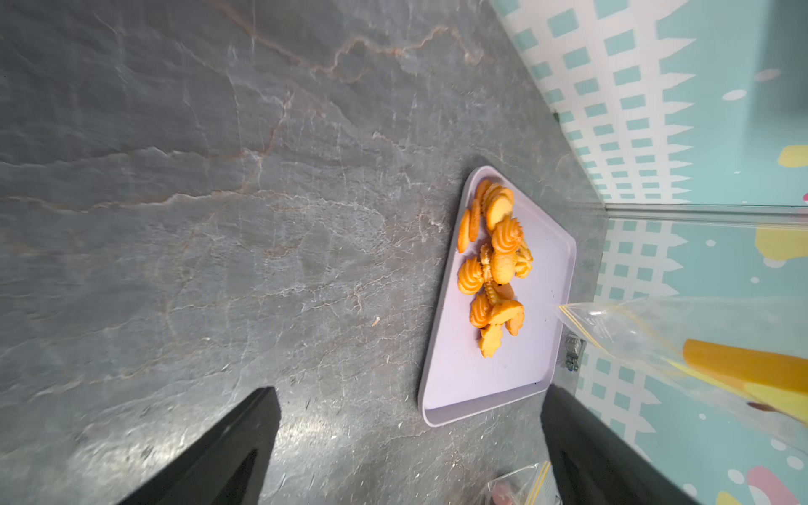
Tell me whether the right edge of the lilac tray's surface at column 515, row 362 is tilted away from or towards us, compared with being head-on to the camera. Away from us.
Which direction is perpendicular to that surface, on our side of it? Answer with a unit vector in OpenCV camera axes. x=0.67, y=0.13, z=-0.73
